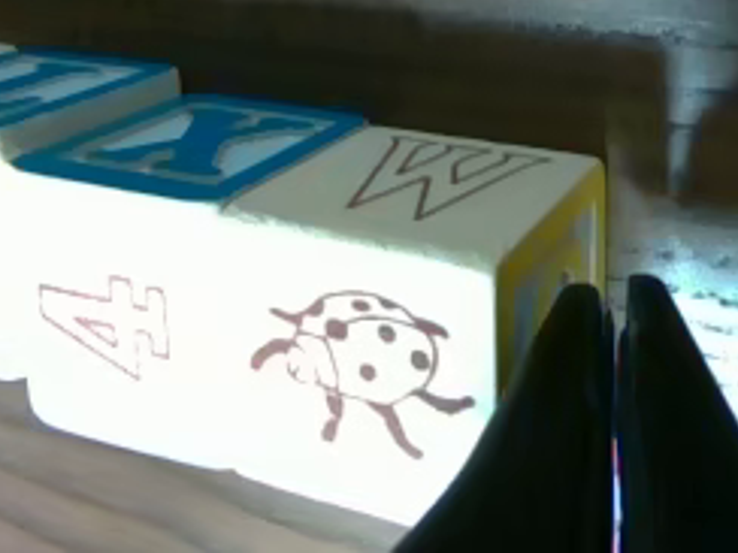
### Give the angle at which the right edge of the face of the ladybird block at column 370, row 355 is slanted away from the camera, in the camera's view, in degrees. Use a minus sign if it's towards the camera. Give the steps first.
Normal (right, down, forward): (-0.50, 0.36, -0.78)
Result: -33

